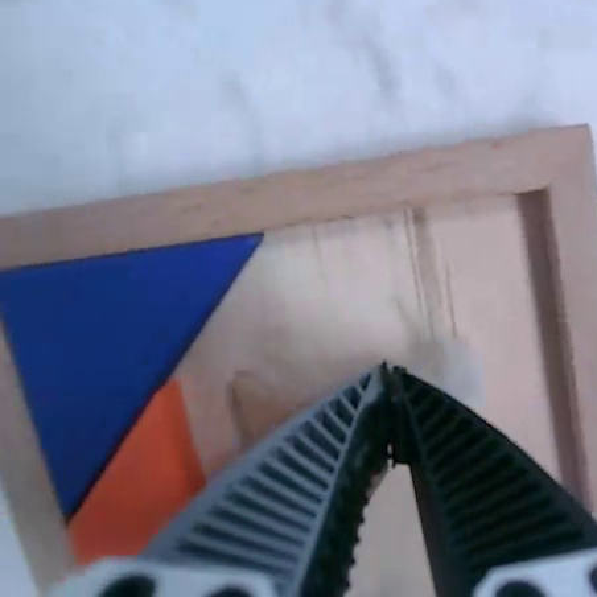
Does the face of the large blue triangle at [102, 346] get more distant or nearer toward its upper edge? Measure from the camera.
nearer
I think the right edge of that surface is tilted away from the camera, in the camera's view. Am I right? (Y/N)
N
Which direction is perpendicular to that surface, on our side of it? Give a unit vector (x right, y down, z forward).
(-0.13, 0.18, -0.97)
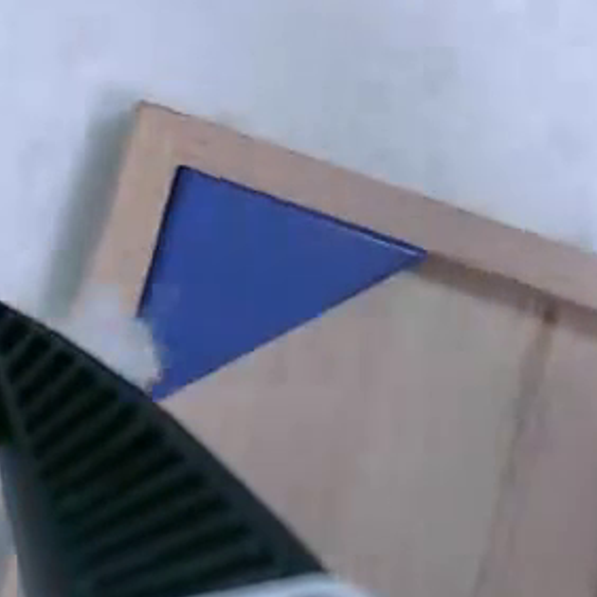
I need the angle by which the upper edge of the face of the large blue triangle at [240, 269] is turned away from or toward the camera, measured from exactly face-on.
2 deg away from the camera
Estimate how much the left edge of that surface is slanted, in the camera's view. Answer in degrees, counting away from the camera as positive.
-15
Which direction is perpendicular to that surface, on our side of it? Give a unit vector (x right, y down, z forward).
(0.31, -0.01, -0.95)
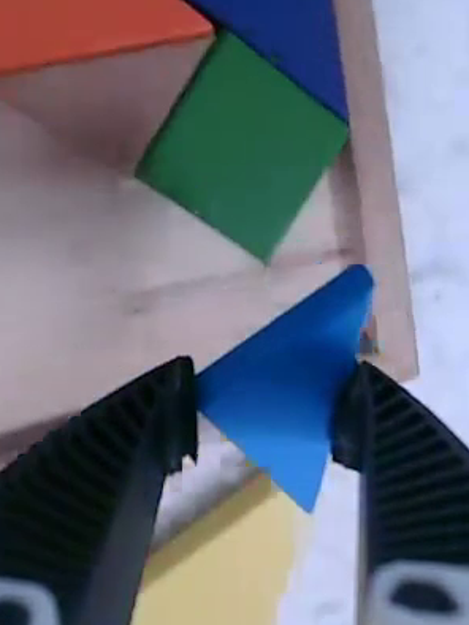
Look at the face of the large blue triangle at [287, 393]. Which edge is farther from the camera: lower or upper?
the lower edge
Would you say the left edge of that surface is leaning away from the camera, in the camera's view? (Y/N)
N
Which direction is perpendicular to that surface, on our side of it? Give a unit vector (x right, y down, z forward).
(0.09, 0.42, -0.90)
